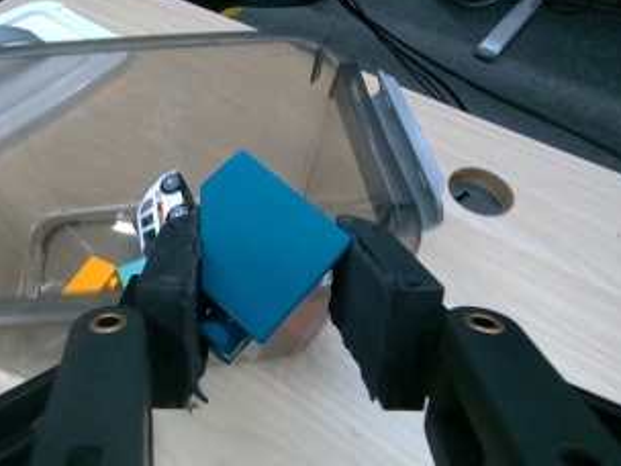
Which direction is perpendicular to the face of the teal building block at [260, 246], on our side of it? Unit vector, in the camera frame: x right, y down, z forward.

[0.03, -0.26, -0.96]

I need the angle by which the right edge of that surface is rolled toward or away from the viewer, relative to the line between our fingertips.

8° toward the viewer.

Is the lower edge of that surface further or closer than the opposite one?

Closer.

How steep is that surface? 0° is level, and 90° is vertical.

20°.

